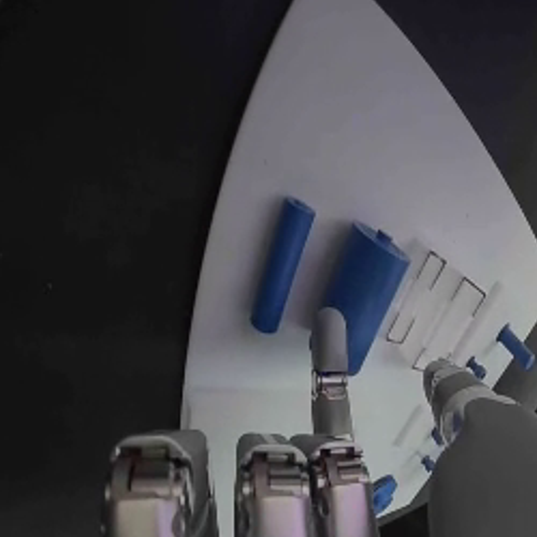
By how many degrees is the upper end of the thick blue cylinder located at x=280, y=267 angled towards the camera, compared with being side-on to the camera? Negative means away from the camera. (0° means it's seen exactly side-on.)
20
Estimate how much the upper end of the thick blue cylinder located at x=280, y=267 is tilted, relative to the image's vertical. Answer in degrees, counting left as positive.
-18
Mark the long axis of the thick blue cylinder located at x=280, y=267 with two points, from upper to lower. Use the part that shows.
x=302, y=202 and x=261, y=332
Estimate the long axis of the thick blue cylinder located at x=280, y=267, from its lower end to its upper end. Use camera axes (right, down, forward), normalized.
[0.32, -0.88, -0.35]
